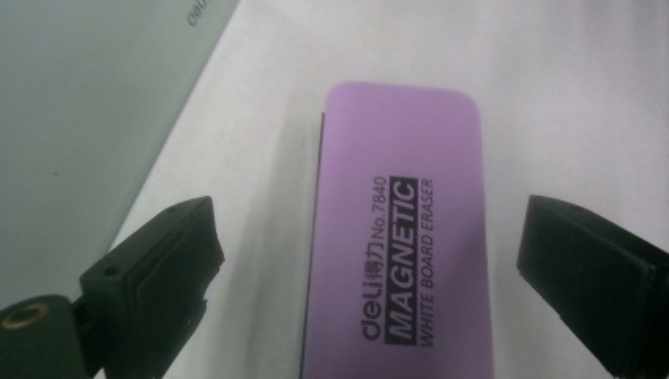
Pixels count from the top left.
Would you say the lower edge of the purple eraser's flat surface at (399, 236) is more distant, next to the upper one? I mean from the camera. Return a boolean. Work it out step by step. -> Normal (right, down, forward): (0.09, -0.29, -0.95)
Result: false
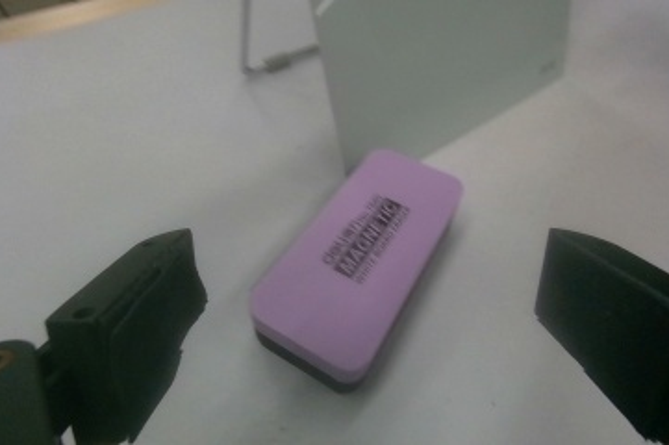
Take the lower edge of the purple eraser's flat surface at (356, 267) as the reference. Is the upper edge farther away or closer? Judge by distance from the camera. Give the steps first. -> Normal (right, down, forward): (0.07, -0.63, -0.77)
Result: farther away
